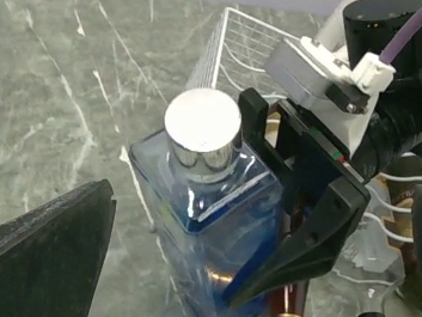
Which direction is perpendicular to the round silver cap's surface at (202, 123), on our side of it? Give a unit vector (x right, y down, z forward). (0.02, -0.48, -0.88)
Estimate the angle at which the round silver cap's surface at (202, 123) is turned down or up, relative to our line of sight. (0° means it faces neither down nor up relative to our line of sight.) up by 32 degrees
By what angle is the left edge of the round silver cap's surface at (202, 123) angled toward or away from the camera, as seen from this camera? 0 degrees
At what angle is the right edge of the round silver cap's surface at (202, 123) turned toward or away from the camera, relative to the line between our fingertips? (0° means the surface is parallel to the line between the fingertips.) away by 8 degrees
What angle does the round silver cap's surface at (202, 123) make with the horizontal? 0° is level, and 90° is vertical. 23 degrees
